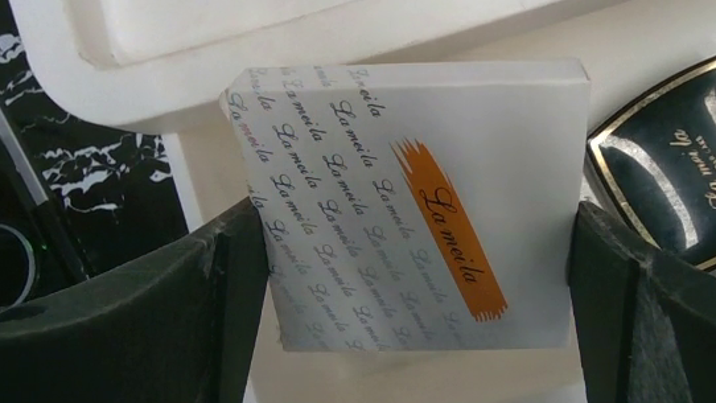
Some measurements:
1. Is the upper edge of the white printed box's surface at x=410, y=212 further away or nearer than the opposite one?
Nearer.
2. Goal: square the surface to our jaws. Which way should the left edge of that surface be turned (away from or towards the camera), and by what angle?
0°.
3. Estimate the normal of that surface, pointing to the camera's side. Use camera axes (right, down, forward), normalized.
[-0.12, 0.52, -0.84]
